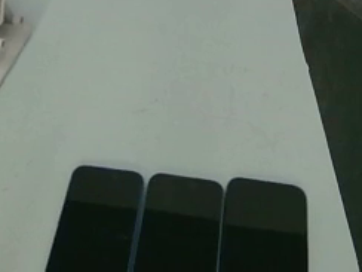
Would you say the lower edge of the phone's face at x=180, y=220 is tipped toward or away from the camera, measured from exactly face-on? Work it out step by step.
Normal (right, down, forward): x=-0.02, y=-0.56, z=-0.83
Result: toward
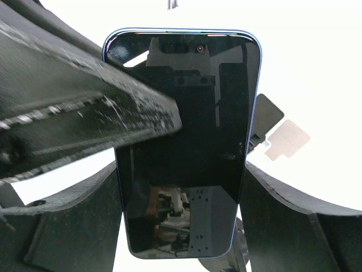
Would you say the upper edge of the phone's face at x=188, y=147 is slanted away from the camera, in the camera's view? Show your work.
Normal (right, down, forward): x=0.06, y=0.37, z=-0.93
Result: no
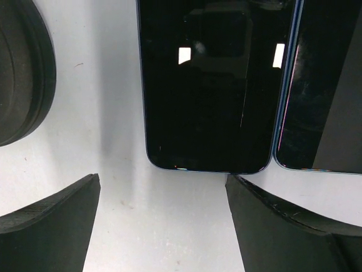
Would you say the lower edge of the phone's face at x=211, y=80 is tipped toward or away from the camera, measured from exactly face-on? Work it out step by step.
Normal (right, down, forward): x=-0.12, y=0.35, z=-0.93
Result: away
